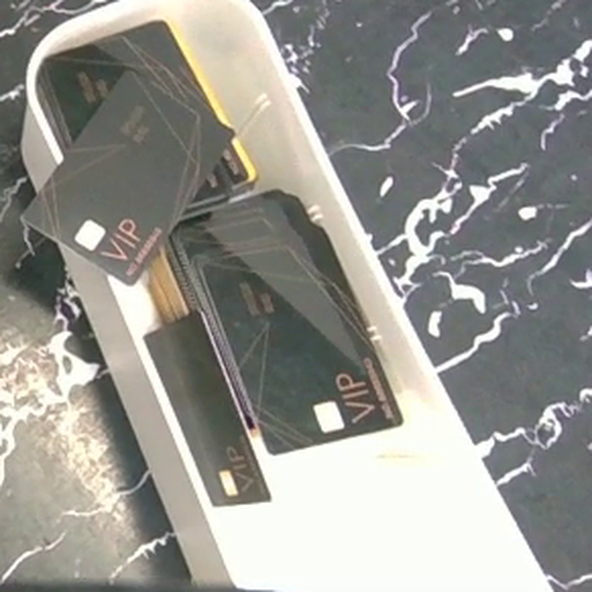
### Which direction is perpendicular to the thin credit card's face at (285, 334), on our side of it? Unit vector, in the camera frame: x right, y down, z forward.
x=0.31, y=-0.22, z=-0.92

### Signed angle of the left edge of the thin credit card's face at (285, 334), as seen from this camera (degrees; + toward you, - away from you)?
18

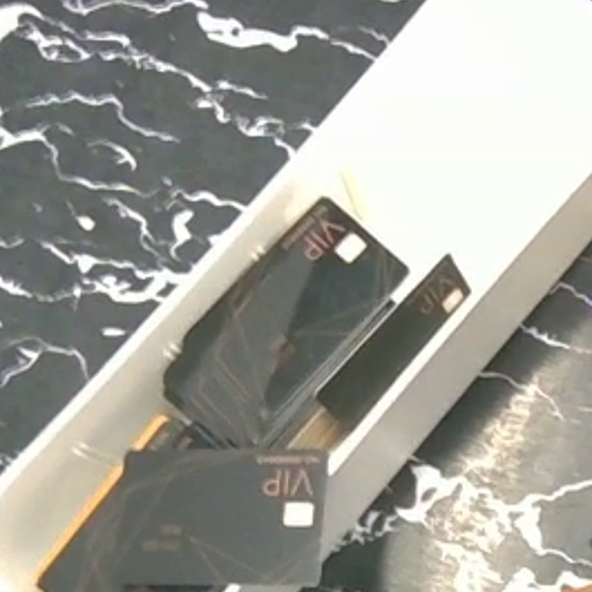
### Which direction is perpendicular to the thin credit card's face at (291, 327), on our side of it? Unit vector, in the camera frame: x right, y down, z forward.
x=-0.29, y=-0.36, z=-0.89

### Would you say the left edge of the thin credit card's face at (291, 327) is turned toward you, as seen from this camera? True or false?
false

